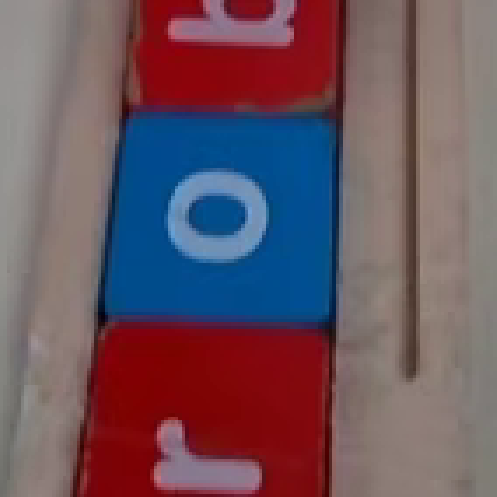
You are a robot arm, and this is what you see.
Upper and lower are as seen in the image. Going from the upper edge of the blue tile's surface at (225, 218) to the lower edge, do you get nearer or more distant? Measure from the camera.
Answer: nearer
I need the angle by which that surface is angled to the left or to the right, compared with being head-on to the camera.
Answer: 0°
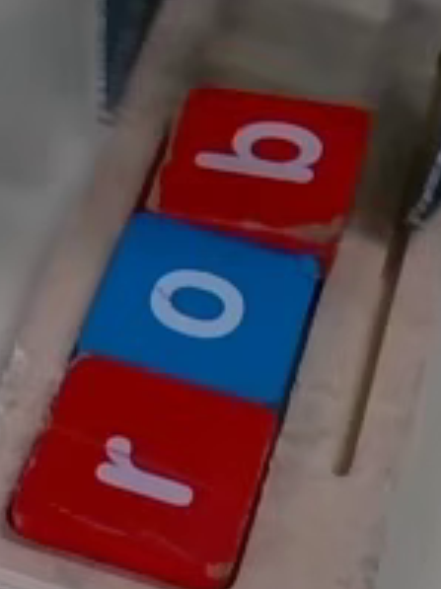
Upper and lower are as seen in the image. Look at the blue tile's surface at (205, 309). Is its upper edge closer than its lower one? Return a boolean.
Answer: false
